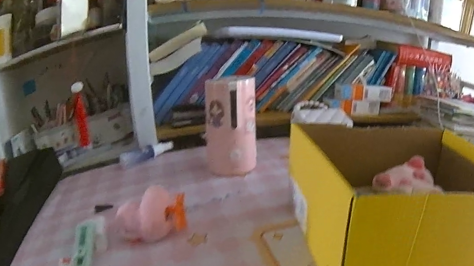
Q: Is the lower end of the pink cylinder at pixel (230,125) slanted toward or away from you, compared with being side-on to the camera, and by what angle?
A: 14 degrees away.
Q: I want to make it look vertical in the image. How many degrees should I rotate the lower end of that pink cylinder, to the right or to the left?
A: Turn it 1 degree right.
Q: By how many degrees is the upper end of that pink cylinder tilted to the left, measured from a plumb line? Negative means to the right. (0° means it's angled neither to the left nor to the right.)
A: -3
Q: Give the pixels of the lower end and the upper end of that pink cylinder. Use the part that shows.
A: (230,175) and (232,76)
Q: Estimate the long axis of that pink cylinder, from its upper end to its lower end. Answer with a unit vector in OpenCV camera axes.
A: x=0.00, y=0.97, z=0.26
